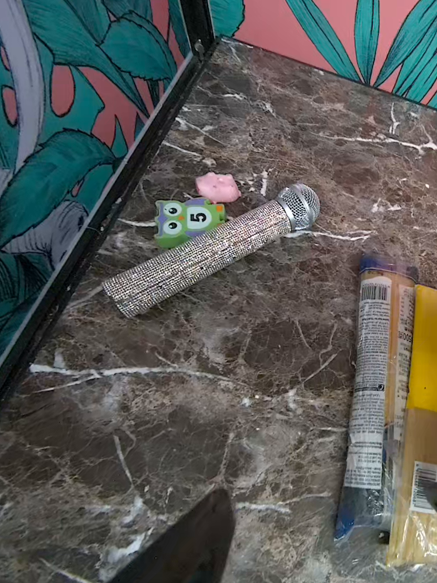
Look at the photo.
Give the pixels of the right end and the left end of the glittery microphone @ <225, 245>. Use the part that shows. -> <317, 197> and <113, 303>
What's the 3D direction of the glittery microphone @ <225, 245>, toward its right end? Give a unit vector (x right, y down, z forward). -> (0.85, -0.52, 0.06)
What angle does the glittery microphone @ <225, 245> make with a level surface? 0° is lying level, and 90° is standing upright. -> 2°.
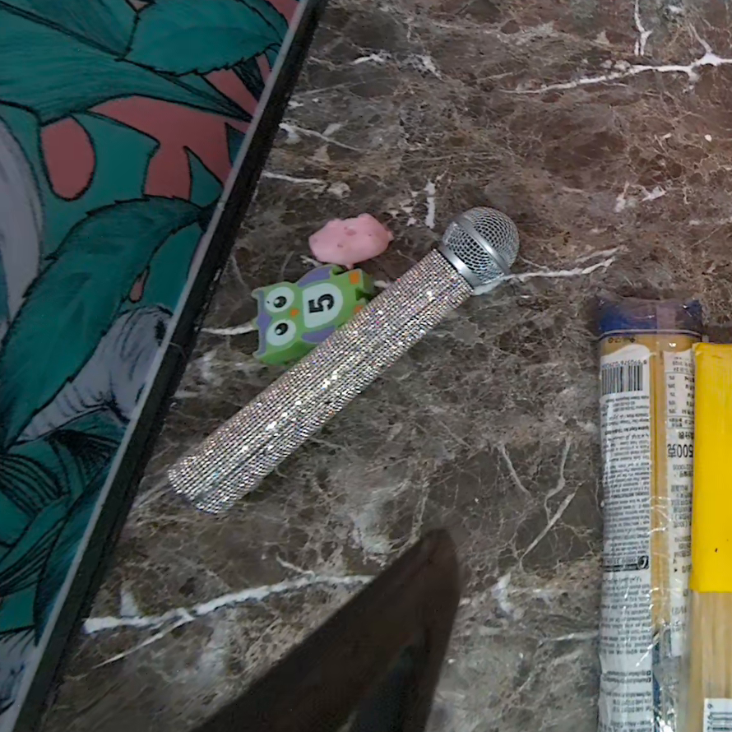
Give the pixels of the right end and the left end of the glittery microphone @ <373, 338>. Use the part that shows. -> <510, 220> and <187, 499>
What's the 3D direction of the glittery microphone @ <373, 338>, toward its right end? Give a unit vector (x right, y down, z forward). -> (0.71, -0.68, -0.19)
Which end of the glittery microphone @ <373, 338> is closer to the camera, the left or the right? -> The right end.
